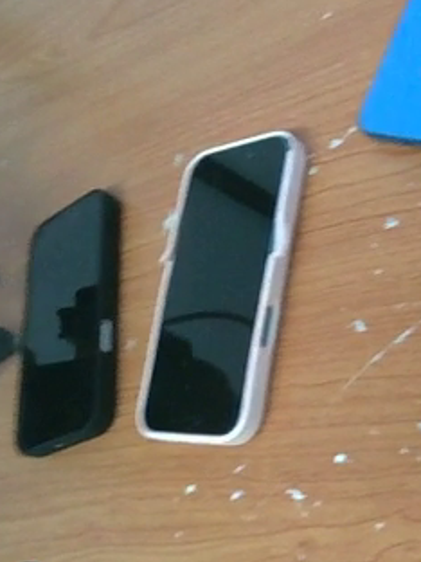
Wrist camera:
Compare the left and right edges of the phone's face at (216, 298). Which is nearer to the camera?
the right edge
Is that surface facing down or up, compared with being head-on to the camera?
up
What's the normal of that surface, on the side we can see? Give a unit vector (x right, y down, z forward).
(-0.72, -0.33, -0.61)
